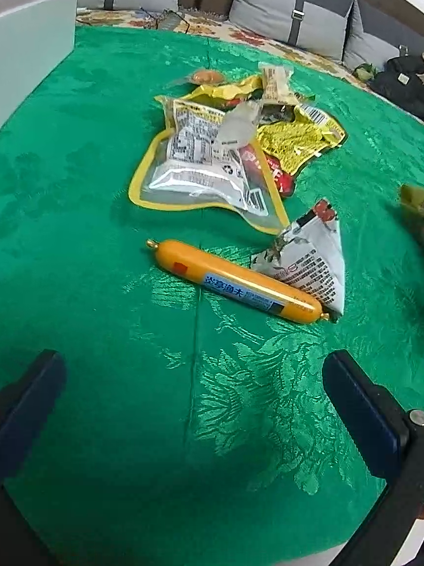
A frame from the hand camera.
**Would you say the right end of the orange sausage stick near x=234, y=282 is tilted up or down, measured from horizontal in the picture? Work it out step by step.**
Ends: right x=322, y=319; left x=145, y=244
Result: down

